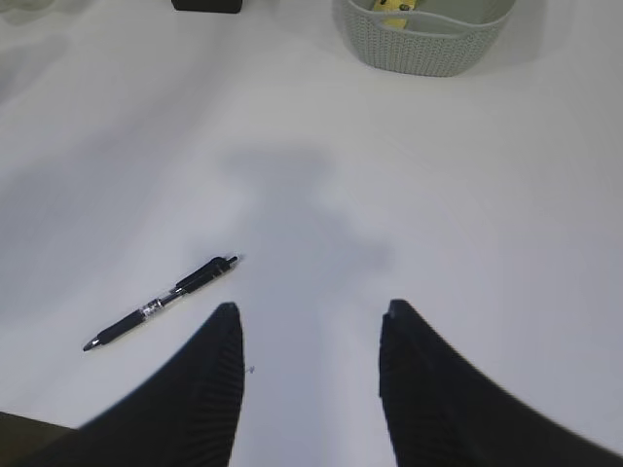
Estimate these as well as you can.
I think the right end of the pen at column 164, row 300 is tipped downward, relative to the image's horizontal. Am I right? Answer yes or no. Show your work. Ends: right column 236, row 255; left column 84, row 351
Result: No
